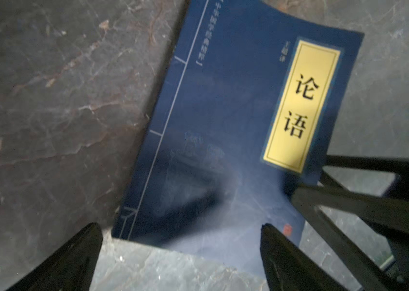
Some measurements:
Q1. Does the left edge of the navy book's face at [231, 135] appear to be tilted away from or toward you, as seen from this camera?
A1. Toward

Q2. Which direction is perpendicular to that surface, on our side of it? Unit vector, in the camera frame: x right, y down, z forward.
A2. [0.25, 0.02, -0.97]

